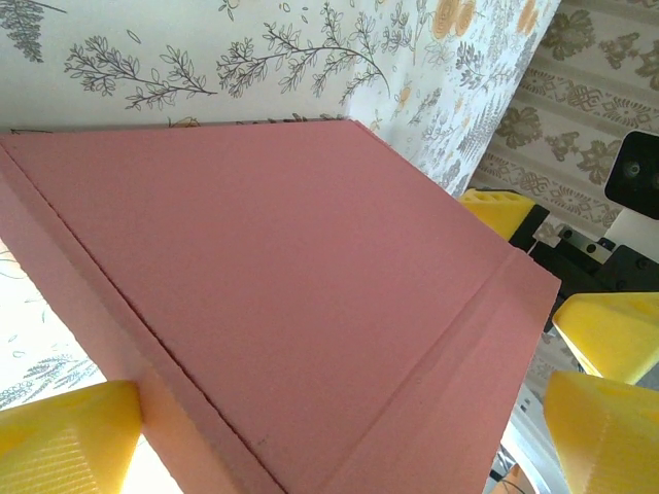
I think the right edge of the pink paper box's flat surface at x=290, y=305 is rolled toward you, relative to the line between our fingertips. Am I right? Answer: No.
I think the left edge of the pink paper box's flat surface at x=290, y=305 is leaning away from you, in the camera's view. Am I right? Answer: No.
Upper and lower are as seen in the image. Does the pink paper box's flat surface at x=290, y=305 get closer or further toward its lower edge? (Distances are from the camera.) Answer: Closer.
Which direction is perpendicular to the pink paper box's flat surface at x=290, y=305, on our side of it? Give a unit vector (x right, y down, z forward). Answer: [0.40, -0.73, -0.55]
